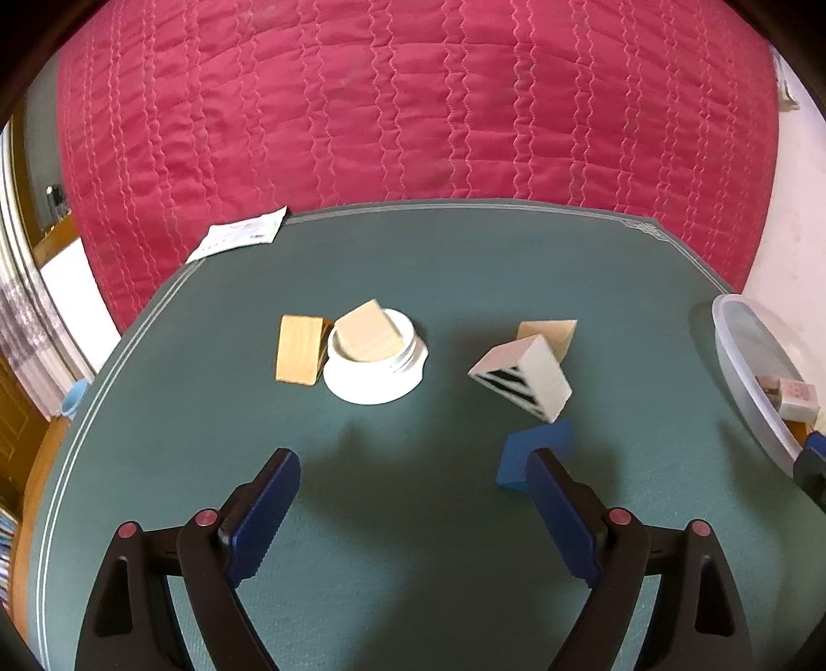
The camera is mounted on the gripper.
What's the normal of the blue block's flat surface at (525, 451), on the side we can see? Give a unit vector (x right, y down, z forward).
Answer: (-0.63, -0.70, -0.33)
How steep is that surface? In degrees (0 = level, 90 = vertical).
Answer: 39 degrees
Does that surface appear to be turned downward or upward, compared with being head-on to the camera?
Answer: Up
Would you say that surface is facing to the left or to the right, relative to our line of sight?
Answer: Left
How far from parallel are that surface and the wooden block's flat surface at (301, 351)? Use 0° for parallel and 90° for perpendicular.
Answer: 63 degrees
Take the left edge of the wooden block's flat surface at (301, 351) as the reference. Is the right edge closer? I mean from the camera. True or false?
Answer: True
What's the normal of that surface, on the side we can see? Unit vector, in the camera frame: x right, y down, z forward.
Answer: (-0.14, -0.05, -0.99)
